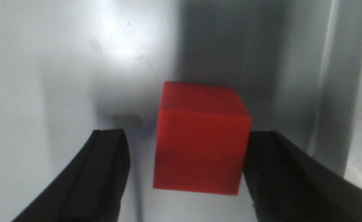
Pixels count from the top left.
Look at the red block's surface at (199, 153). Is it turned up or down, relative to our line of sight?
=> Down.
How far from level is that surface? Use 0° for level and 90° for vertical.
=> 4 degrees.
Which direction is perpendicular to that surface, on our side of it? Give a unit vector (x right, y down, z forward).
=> (-0.03, 0.36, -0.93)
